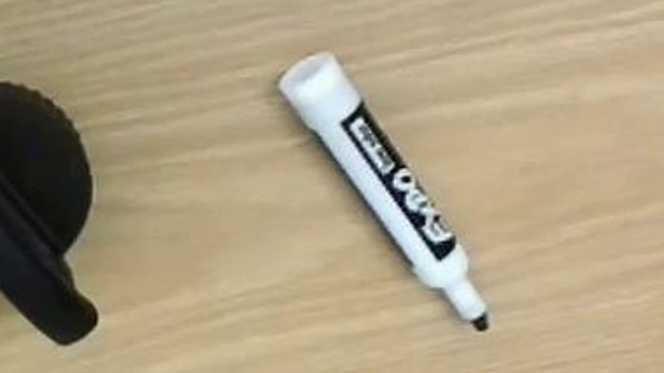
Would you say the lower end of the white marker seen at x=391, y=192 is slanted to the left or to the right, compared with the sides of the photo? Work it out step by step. Ends: lower x=485, y=328; upper x=301, y=60
Result: Right.
